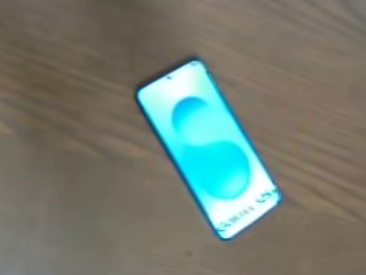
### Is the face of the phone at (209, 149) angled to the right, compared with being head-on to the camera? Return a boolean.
True

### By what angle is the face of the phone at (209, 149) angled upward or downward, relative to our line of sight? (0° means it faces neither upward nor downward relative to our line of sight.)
Upward by 11 degrees

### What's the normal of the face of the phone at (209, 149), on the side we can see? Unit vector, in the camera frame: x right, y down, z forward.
(0.34, -0.20, -0.92)

